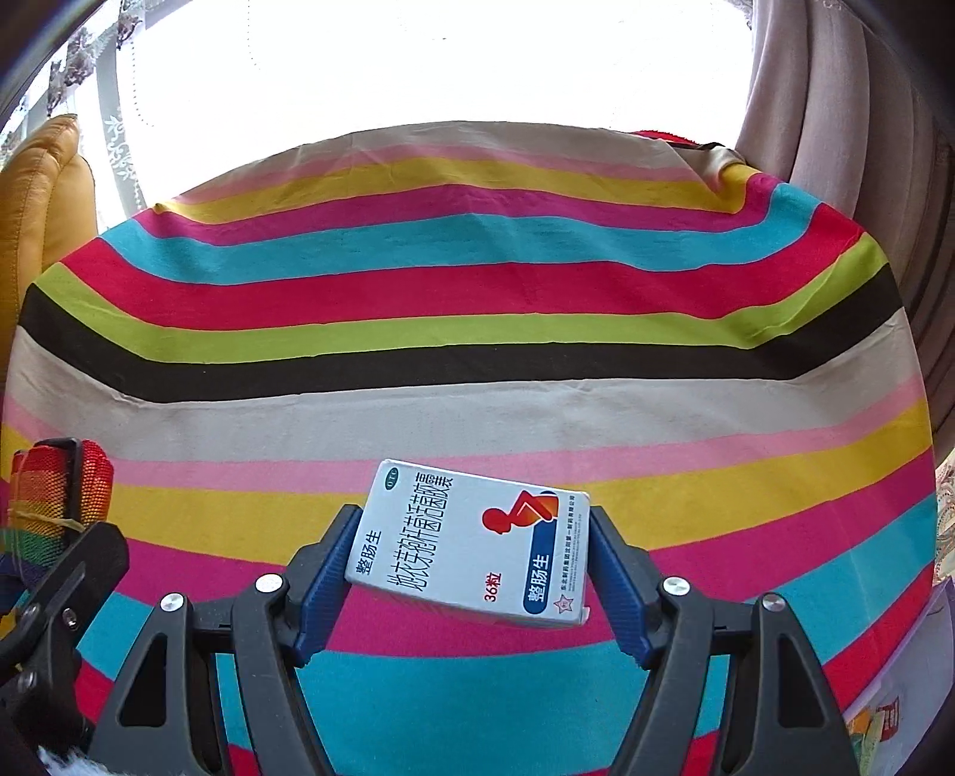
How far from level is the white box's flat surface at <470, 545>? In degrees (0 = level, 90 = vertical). 6 degrees
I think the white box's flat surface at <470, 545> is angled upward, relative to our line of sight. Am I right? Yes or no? Yes
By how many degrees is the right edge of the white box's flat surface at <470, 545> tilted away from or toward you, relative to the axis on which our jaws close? Away by 1 degree
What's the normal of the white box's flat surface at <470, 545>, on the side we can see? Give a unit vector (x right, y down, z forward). x=0.04, y=-0.65, z=-0.76
